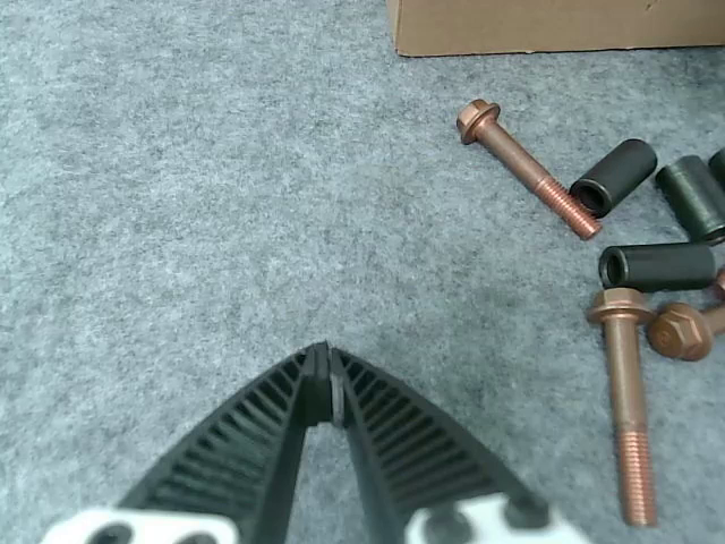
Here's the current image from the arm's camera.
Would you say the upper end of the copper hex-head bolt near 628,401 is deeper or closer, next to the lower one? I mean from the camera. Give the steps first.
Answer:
Ends: upper 616,288; lower 640,526
Axis, lower to upper (right, down, forward): (0.11, -0.91, 0.41)
Result: Deeper
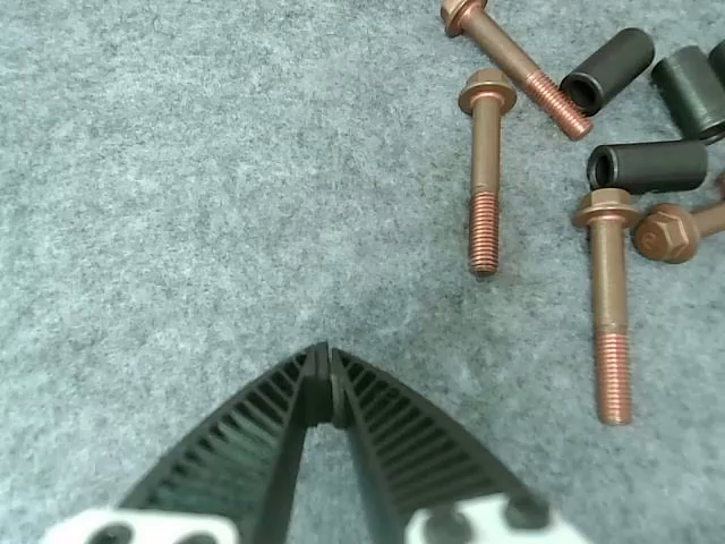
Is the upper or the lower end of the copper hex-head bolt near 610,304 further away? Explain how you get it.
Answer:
Ends: upper 604,188; lower 615,425
Axis, lower to upper (right, down, forward): (0.09, -0.96, 0.27)
Result: The upper end
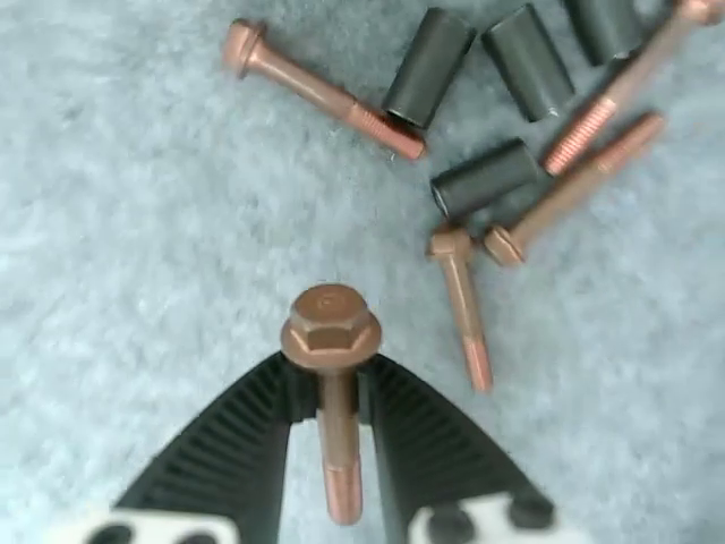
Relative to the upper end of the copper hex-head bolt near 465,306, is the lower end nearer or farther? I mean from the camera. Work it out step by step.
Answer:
Ends: lower 484,391; upper 447,225
Axis, upper to lower (right, down, forward): (0.27, 0.86, 0.42)
Result: Farther
